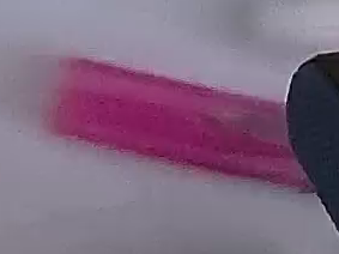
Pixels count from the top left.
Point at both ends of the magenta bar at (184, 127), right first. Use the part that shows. (318, 161) and (50, 87)
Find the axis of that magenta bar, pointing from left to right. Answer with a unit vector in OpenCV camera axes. (0.95, 0.29, 0.11)
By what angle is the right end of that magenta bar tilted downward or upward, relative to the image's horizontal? 16 degrees down
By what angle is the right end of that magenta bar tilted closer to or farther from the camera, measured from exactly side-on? 8 degrees farther
